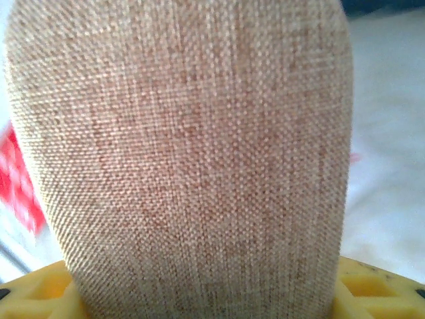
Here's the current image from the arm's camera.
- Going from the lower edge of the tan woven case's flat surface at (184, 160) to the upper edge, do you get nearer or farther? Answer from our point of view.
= nearer
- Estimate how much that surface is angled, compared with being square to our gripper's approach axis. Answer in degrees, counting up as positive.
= 12
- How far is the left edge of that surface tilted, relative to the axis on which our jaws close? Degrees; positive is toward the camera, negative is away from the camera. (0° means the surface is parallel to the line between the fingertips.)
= 1
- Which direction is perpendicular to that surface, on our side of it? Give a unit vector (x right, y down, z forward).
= x=0.01, y=0.23, z=-0.97
